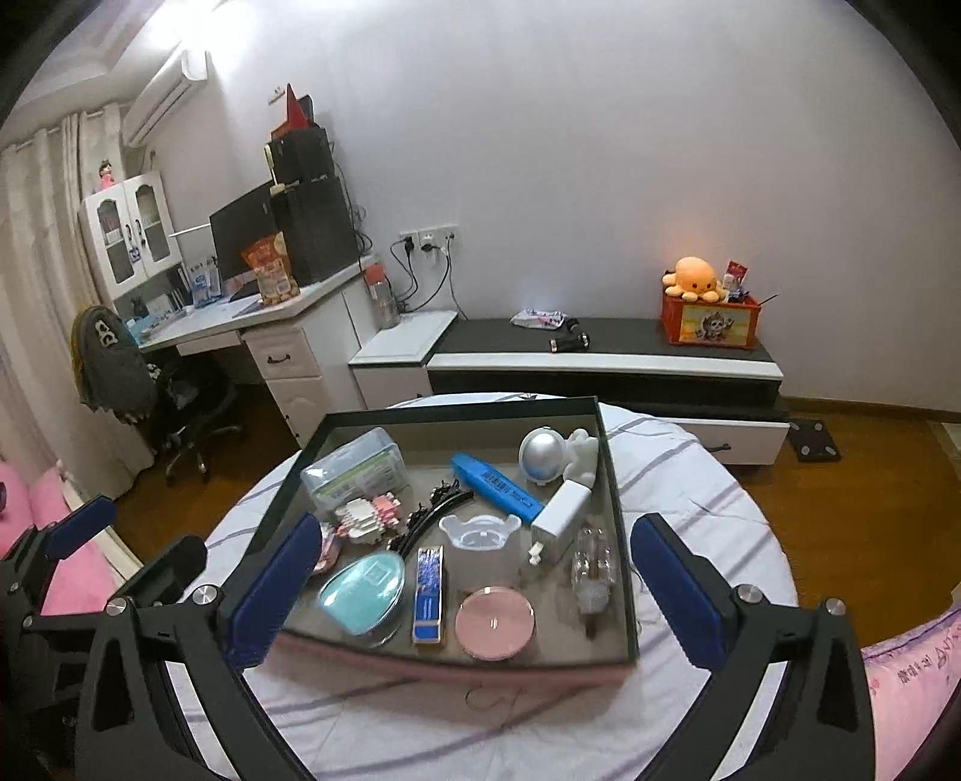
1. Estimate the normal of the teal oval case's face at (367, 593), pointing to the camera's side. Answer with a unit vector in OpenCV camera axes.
[-0.12, -0.84, -0.53]
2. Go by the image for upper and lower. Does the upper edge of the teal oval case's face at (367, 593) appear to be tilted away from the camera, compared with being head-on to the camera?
yep
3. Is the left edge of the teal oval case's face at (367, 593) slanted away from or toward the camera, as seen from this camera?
away
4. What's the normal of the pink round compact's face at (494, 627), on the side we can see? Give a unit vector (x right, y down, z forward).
[-0.16, -0.80, -0.58]
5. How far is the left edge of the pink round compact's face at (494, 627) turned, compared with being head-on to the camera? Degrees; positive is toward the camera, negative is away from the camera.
-8
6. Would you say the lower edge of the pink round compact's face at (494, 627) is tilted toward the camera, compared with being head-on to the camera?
yep
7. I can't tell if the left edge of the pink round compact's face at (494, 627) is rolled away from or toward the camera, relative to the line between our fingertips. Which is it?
away
